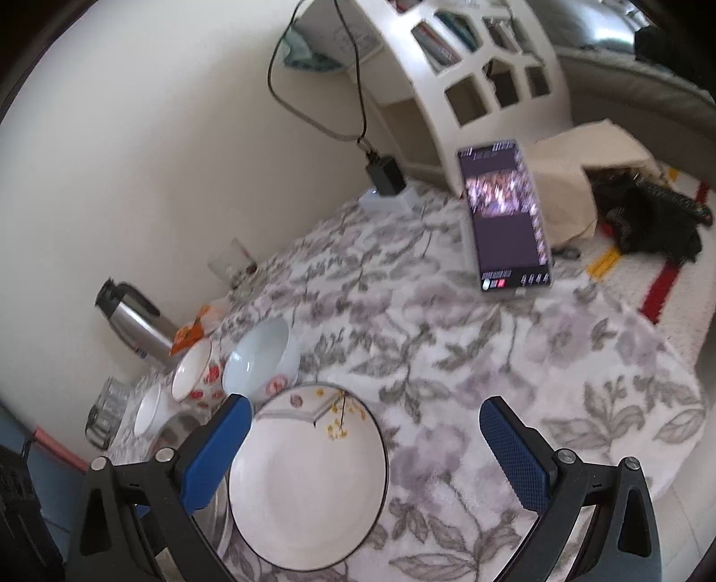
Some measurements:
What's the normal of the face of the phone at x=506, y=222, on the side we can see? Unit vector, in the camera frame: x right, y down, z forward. [-0.54, -0.04, -0.84]
